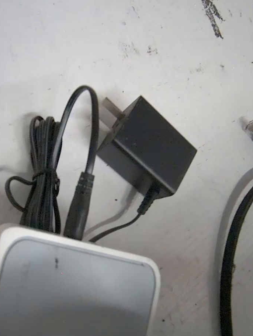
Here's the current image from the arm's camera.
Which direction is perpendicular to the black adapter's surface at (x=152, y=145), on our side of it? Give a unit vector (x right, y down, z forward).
[0.55, -0.26, -0.80]
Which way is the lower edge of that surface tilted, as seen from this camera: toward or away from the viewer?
toward
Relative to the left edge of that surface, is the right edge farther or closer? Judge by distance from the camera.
farther
